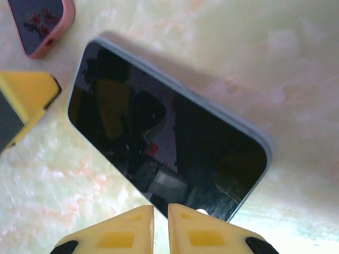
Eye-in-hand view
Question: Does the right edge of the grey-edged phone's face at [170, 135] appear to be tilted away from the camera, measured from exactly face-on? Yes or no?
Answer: no

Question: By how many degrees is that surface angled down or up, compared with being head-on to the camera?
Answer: 8 deg down

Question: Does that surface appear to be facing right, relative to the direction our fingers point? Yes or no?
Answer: no

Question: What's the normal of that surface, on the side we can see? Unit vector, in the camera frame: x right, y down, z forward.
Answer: x=-0.48, y=0.09, z=-0.87

